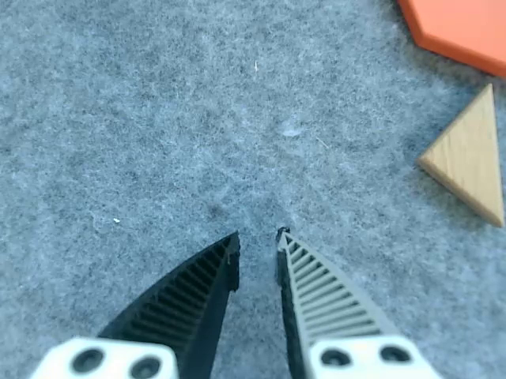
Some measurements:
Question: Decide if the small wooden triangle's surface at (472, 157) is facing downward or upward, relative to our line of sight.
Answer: up

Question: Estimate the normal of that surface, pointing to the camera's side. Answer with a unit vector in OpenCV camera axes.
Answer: x=-0.12, y=-0.07, z=-0.99

